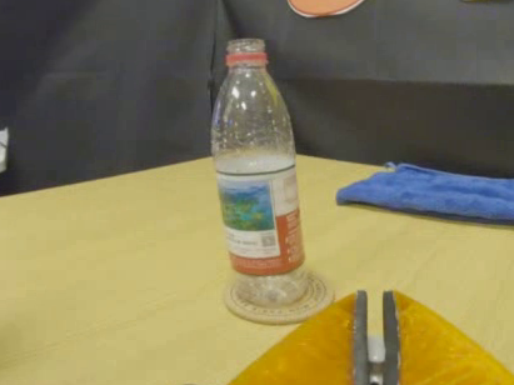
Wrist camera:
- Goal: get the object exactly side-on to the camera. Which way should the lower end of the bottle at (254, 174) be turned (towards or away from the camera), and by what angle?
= Turn it towards the camera by 8°.
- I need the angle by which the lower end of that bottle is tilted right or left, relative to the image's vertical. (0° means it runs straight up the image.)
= Right by 6°.
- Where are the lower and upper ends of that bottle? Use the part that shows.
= (276, 307) and (246, 39)
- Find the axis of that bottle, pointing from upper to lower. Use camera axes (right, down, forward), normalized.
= x=0.10, y=0.98, z=0.17
